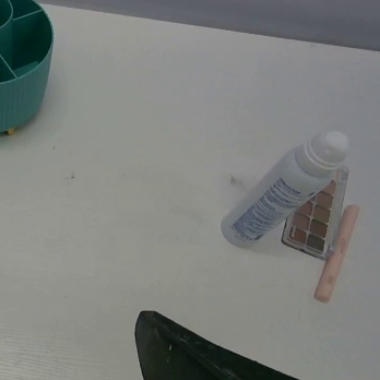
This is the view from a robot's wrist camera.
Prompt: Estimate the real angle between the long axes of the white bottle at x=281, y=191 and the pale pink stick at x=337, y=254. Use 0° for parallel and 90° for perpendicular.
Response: 87°.

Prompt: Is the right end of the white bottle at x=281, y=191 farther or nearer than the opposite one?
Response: Nearer.

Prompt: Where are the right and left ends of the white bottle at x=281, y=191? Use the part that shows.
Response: x=344, y=135 and x=227, y=240

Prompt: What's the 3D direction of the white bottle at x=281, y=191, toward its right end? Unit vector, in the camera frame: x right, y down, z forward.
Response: (0.39, -0.55, -0.74)

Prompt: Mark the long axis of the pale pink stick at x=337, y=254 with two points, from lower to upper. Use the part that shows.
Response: x=320, y=301 and x=354, y=205

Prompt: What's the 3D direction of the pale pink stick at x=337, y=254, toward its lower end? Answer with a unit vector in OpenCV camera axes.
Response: (-0.35, 0.70, -0.63)

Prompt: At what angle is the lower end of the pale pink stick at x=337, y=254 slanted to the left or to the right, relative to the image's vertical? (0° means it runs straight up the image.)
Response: Left by 20°.

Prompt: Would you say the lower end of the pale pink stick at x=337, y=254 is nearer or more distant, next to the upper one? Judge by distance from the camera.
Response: Nearer.

